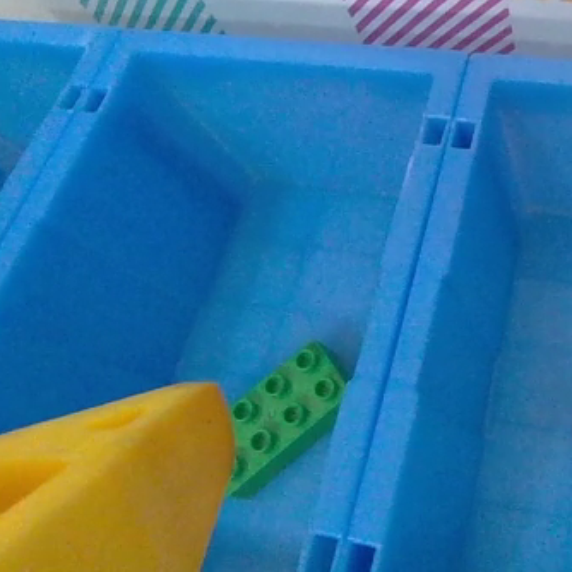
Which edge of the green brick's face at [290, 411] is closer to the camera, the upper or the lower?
the lower edge

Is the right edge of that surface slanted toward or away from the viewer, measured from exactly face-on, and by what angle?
toward the viewer by 23 degrees

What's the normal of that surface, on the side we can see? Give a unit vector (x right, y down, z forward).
[-0.39, -0.31, -0.87]

